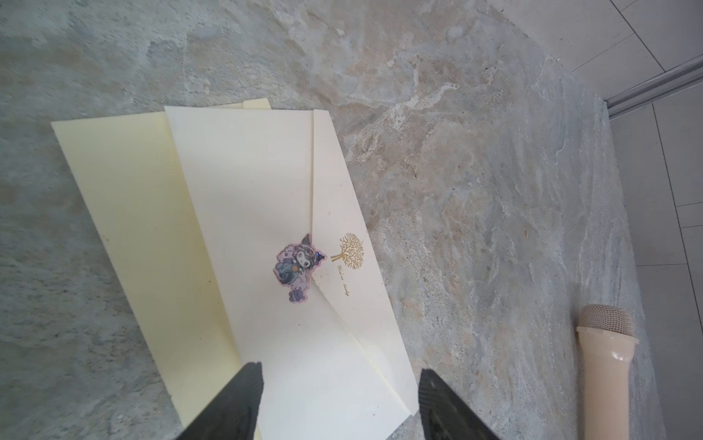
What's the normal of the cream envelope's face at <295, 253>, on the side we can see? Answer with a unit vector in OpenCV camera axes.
[0.49, -0.23, -0.84]
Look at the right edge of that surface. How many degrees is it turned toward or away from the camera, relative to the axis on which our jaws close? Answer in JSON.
{"direction": "away", "degrees": 26}
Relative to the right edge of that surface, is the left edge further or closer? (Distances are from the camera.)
Closer
